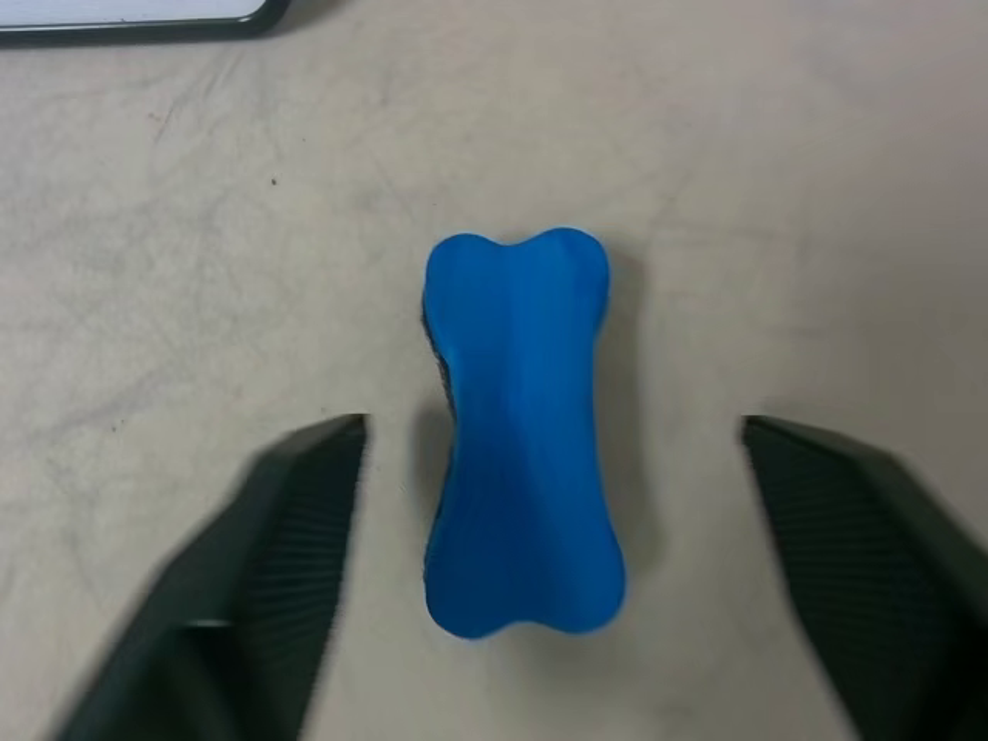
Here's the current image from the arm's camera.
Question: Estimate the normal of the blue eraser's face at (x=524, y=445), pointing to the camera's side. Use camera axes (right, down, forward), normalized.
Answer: [0.00, -0.29, -0.96]

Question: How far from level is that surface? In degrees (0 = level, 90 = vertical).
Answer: 6°

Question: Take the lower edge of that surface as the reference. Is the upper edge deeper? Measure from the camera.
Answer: Yes

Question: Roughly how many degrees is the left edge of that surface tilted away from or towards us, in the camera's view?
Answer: 3° towards us

